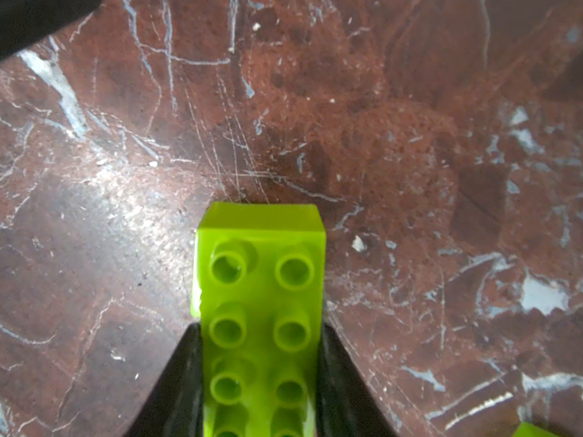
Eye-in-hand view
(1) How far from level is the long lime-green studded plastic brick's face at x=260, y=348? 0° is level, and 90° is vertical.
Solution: 2°
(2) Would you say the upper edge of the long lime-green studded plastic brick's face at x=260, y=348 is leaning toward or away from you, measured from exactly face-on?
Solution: Toward me
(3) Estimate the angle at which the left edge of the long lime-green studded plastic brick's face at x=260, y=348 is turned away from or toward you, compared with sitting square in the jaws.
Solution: Away from me by 2°
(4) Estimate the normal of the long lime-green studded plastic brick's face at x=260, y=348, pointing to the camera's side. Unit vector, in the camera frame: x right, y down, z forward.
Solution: [0.05, 0.35, -0.93]
